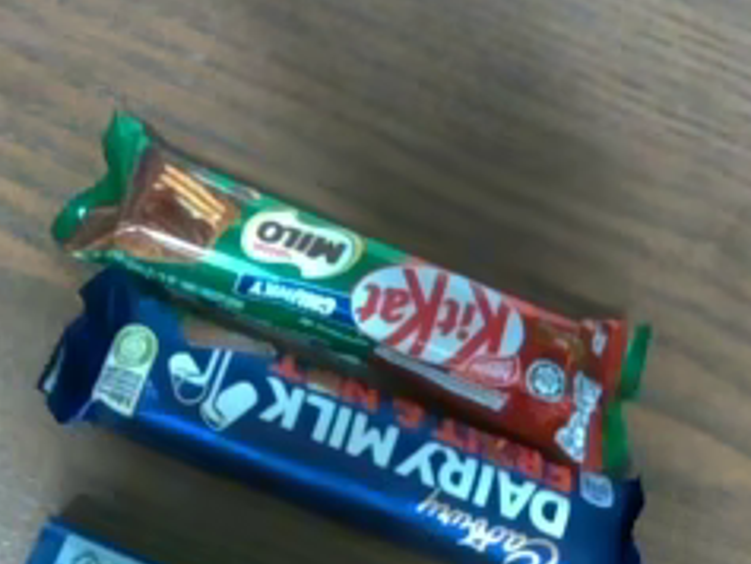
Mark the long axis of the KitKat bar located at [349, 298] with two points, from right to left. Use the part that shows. [641, 429] and [73, 176]
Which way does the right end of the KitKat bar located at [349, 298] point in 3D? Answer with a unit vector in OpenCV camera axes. [0.90, 0.41, 0.12]
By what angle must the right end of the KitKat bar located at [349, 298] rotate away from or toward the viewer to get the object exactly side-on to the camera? turn it toward the viewer by 7 degrees
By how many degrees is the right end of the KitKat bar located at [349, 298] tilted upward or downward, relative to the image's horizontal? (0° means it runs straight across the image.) downward by 24 degrees
